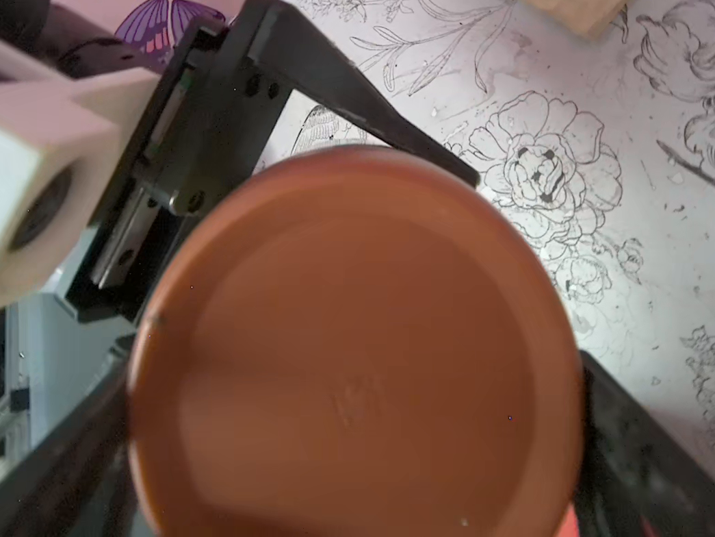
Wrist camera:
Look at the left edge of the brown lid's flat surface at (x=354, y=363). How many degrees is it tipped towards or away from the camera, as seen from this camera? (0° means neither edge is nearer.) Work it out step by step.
Normal (right, down, forward): (0.03, 0.27, -0.96)
Result: Towards the camera by 1 deg

